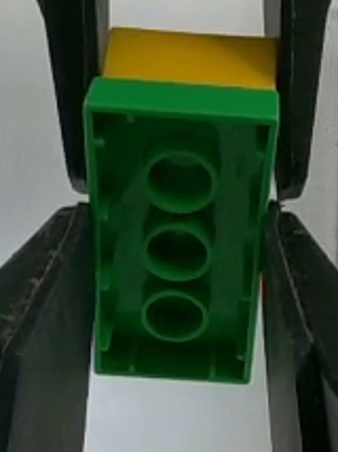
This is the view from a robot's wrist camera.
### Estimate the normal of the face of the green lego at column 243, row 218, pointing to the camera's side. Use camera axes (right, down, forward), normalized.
(-0.10, 0.58, -0.81)

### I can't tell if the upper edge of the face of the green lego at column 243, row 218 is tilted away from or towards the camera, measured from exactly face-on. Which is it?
Towards.

